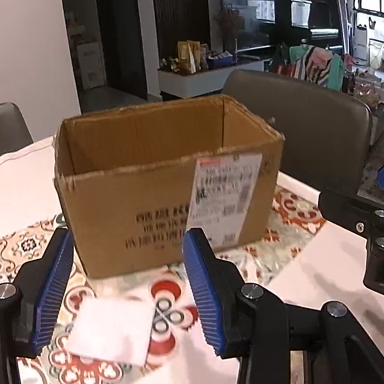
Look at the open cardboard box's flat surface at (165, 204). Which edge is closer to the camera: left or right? The left edge.
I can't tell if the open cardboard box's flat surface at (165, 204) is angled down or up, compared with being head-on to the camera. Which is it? Down.
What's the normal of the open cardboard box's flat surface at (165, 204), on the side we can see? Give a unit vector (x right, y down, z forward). (0.33, 0.59, -0.74)
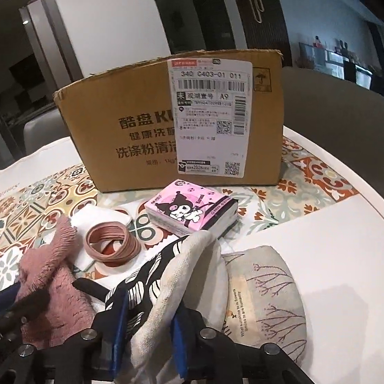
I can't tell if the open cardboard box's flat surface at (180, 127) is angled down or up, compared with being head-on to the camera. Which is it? Down.
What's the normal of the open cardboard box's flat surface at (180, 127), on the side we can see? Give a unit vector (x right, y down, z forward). (-0.07, 0.62, -0.78)
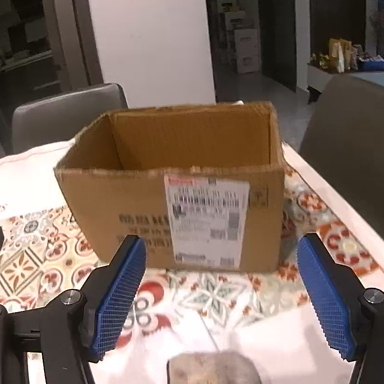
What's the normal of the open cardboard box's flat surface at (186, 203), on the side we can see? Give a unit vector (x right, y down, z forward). (-0.18, 0.64, -0.75)
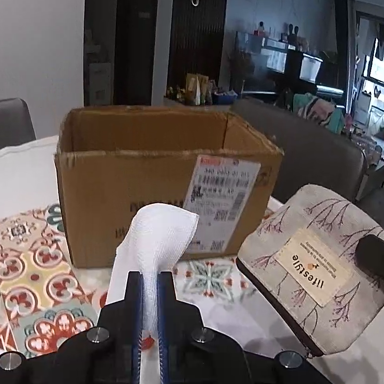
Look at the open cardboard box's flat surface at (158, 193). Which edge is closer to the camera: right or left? The left edge.
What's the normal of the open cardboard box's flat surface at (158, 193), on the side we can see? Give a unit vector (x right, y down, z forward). (0.29, 0.55, -0.78)
